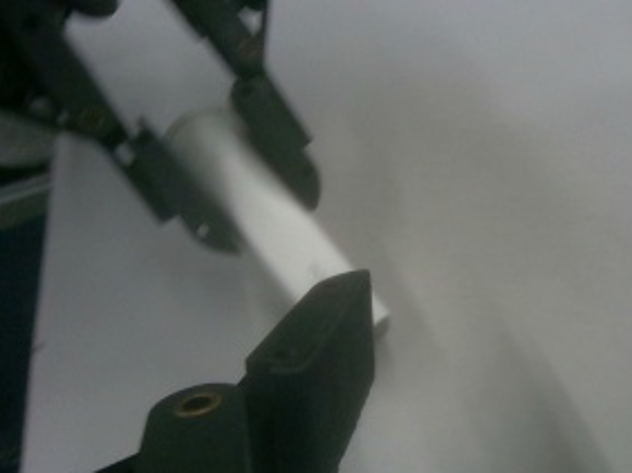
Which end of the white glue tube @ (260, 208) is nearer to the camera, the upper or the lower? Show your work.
Ends: lower (325, 289); upper (186, 116)
Axis, upper to lower (right, down, forward): (0.56, 0.72, -0.42)
Result: Lower.
